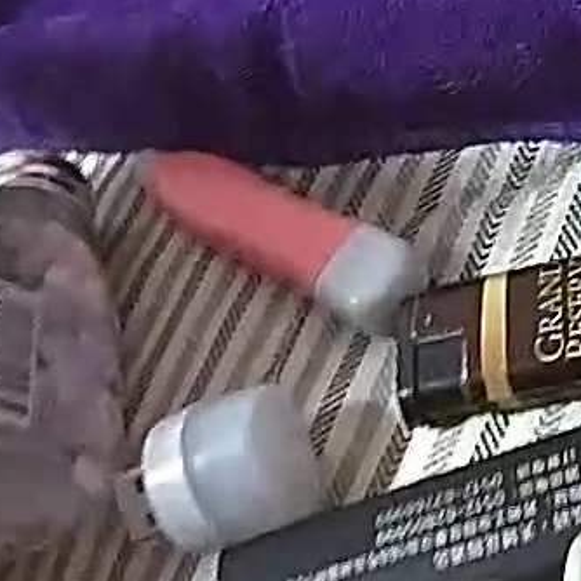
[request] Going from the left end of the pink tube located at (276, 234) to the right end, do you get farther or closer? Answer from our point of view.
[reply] Closer.
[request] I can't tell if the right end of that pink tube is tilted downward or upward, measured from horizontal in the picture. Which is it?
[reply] Down.
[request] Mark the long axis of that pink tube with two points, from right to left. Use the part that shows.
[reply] (414, 306) and (140, 161)
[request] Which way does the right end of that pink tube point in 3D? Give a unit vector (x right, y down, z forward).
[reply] (0.60, 0.33, -0.73)
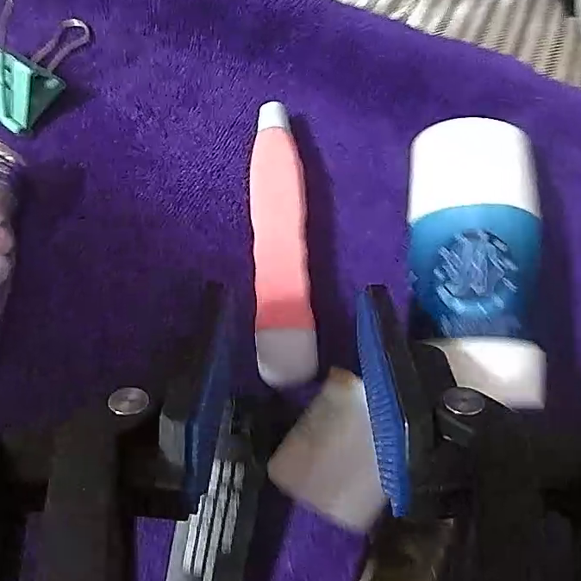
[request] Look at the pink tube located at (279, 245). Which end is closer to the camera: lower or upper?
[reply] Lower.
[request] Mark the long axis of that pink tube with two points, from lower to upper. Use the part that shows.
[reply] (289, 388) and (271, 102)
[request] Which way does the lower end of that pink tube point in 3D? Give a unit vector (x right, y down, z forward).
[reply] (0.07, 0.96, -0.28)
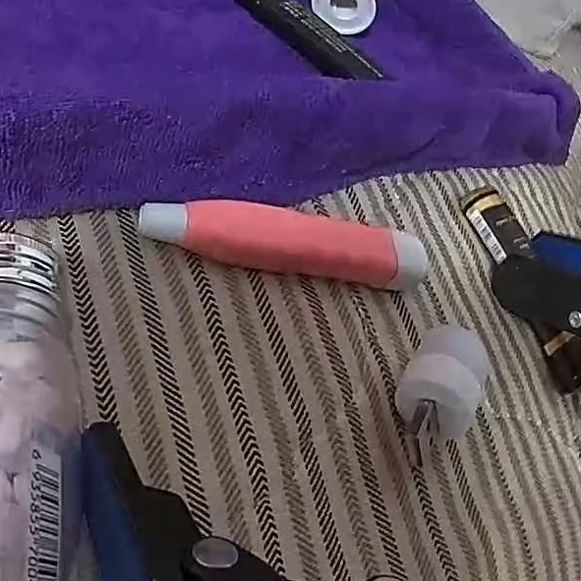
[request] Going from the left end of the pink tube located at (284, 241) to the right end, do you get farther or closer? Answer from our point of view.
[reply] Farther.
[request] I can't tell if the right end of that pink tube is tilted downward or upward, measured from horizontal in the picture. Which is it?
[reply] Down.
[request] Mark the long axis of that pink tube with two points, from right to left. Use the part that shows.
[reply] (427, 267) and (139, 219)
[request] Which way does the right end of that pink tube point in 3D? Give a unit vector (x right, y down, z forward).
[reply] (0.91, 0.13, 0.39)
